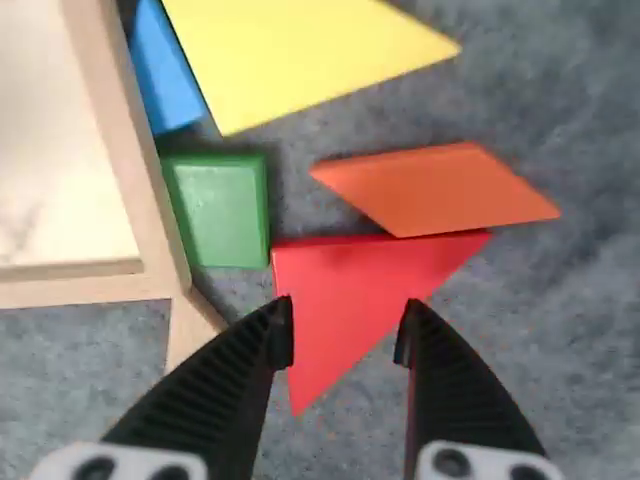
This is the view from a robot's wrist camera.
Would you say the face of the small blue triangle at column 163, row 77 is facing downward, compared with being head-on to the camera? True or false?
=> true
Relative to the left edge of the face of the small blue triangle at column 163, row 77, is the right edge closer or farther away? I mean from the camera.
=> closer
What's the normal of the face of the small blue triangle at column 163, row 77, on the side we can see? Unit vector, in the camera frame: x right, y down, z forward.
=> x=-0.08, y=0.44, z=-0.89
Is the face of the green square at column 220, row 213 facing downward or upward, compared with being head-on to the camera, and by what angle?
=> downward by 23 degrees
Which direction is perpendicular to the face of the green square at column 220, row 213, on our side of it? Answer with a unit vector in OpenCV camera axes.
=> x=-0.02, y=0.44, z=-0.90
